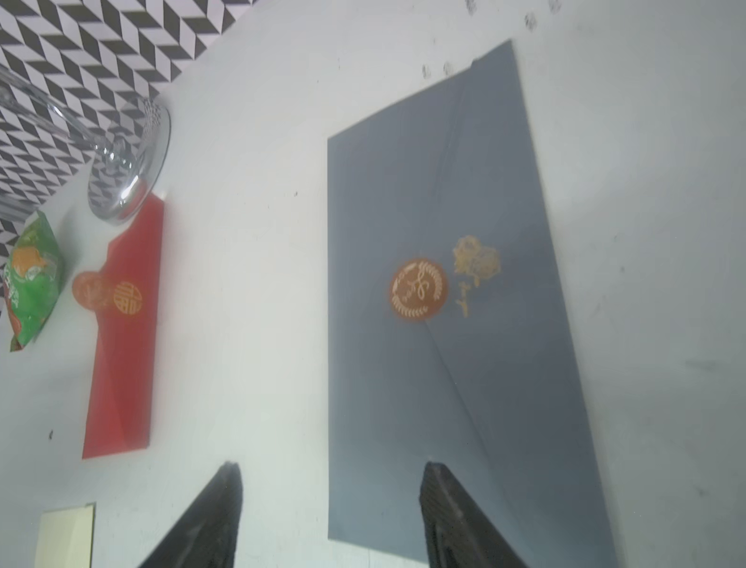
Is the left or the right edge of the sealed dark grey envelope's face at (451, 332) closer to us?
the right edge

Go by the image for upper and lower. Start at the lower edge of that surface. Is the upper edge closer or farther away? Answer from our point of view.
farther away

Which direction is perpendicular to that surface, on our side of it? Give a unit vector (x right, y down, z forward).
(-0.40, -0.28, -0.87)

